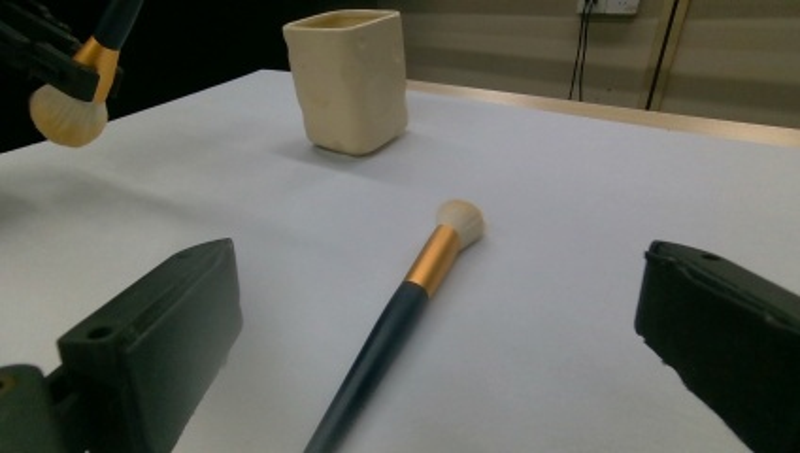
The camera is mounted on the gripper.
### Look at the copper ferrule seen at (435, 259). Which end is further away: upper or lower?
The upper end

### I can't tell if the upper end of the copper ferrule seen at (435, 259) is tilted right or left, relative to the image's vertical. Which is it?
Right

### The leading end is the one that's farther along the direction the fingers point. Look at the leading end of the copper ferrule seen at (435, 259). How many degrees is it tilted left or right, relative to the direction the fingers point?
Right by 30°

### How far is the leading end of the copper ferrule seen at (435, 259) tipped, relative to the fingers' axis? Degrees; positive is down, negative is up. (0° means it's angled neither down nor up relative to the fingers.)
-28

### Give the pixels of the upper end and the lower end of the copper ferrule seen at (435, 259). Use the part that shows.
(452, 228) and (417, 290)

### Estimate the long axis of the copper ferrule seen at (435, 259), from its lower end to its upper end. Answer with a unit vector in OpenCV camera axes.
[0.45, -0.63, 0.63]

